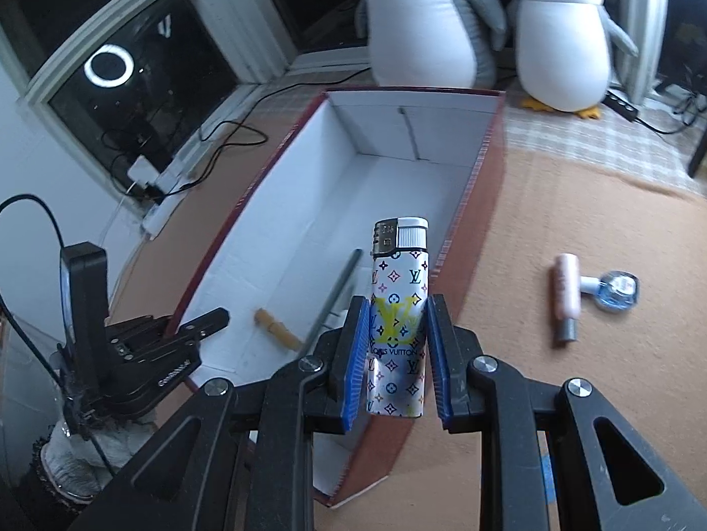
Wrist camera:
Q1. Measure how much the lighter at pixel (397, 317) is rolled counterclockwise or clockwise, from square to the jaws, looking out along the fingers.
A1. 2° clockwise.

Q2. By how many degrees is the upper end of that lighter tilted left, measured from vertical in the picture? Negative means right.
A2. -2

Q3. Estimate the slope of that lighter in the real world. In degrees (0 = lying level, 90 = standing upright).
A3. 16°.

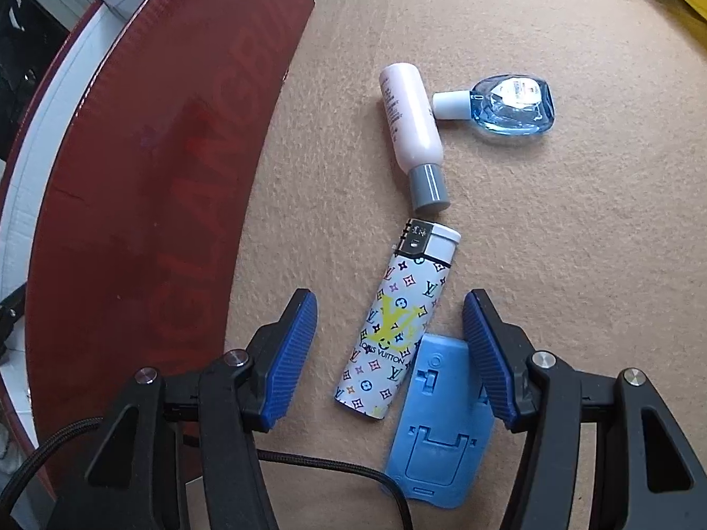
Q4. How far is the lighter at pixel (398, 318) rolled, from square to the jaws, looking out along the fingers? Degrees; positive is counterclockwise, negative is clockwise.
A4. -25

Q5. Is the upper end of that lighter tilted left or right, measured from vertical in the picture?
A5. Right.

